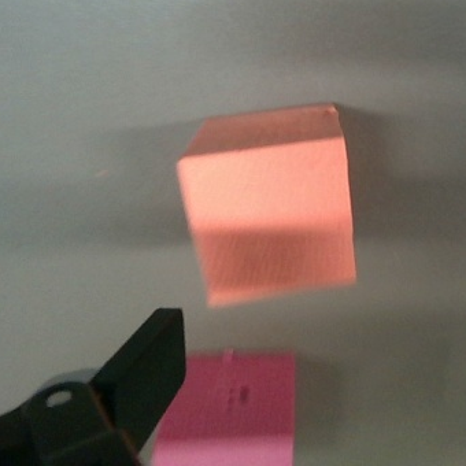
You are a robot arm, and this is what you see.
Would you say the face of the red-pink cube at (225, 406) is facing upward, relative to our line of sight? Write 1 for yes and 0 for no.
1
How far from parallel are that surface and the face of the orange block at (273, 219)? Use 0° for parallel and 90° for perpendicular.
87 deg
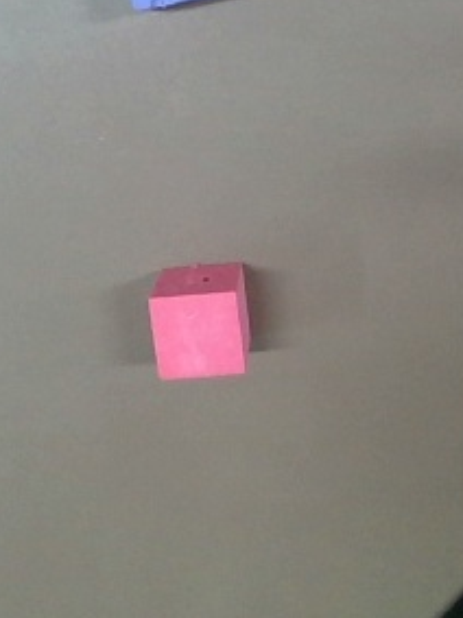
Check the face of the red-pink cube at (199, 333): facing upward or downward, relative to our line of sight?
down
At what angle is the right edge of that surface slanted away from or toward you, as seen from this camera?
6 deg toward
